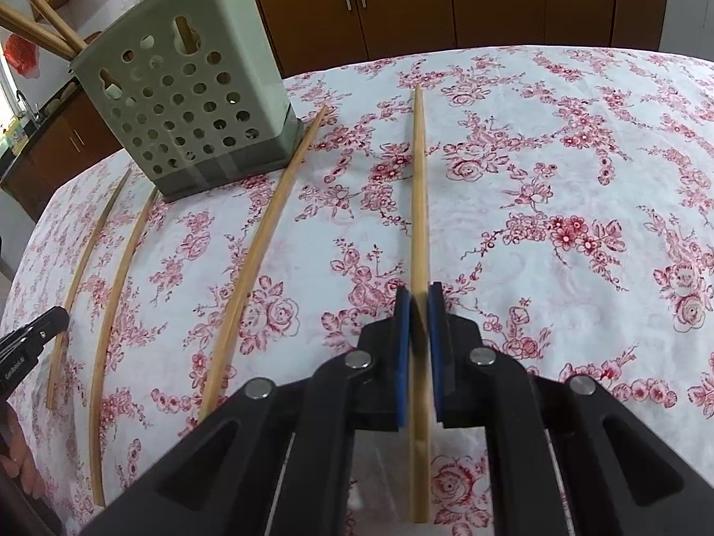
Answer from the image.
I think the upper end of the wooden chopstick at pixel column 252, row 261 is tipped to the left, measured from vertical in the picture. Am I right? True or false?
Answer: False
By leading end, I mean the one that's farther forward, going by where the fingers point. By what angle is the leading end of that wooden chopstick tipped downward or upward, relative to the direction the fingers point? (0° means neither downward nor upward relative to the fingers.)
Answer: 36 degrees upward
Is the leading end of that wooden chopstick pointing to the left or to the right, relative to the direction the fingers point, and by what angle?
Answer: 6 degrees to the right
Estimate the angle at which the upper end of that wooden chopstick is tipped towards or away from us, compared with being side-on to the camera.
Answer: 31 degrees away from us
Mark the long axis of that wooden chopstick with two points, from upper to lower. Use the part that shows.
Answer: column 326, row 106 and column 205, row 423
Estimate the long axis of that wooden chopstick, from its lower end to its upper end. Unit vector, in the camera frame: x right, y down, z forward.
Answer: (0.19, -0.86, 0.47)
